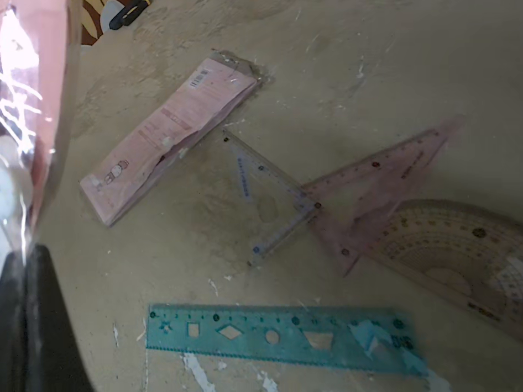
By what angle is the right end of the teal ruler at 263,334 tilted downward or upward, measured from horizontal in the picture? 4 deg downward
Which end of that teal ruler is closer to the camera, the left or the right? The right end
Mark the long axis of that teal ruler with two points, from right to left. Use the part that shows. 419,345 and 143,326
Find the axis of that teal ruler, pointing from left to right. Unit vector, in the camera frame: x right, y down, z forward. [0.94, -0.23, -0.24]
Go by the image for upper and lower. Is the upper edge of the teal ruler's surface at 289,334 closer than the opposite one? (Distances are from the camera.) No
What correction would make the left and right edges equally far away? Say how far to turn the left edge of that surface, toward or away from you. Turn it 18 deg toward me
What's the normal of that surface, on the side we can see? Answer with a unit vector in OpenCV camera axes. [-0.33, -0.52, -0.79]
